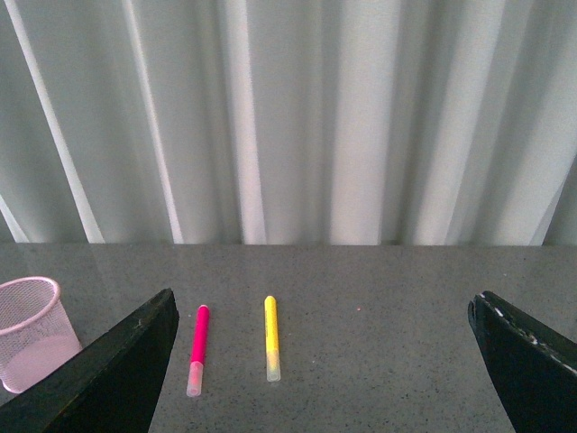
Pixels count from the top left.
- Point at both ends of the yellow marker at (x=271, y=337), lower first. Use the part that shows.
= (x=274, y=381) and (x=269, y=296)
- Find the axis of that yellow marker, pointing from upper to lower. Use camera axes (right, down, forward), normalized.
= (0.08, 0.50, -0.86)
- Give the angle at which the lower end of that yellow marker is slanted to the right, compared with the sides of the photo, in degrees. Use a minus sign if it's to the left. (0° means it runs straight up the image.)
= 3
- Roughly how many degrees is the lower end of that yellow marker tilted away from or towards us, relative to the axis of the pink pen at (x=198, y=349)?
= Towards by 1°.
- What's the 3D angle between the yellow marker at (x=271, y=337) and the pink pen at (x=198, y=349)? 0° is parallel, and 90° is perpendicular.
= 2°.
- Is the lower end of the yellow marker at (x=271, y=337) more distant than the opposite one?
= No.
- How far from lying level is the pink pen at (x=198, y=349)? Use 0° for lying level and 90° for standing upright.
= 3°.
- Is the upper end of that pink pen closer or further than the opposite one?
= Further.
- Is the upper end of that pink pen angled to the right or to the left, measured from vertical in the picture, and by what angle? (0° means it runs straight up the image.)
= Right by 7°.
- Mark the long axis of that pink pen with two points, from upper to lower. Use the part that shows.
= (x=204, y=305) and (x=193, y=396)
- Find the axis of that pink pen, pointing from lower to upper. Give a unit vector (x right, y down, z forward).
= (-0.11, -0.51, 0.85)
